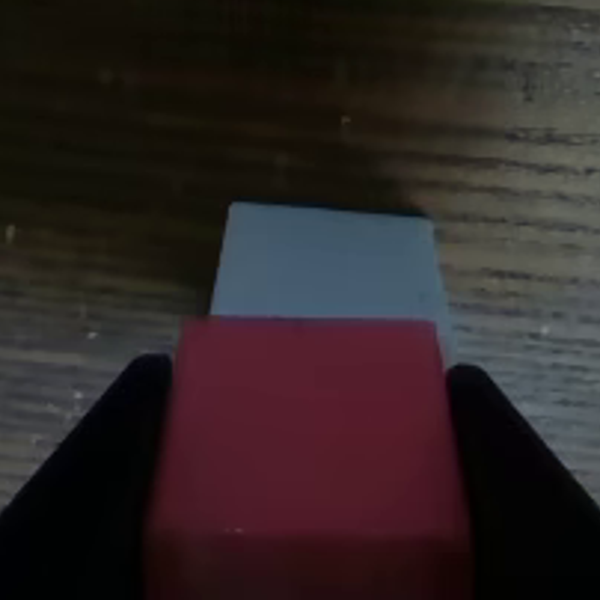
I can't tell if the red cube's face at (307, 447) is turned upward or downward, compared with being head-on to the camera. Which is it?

Upward

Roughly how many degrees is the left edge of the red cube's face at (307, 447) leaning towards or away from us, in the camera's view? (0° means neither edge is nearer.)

2° towards us

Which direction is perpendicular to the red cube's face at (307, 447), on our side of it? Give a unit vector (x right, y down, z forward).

[0.03, -0.74, -0.68]

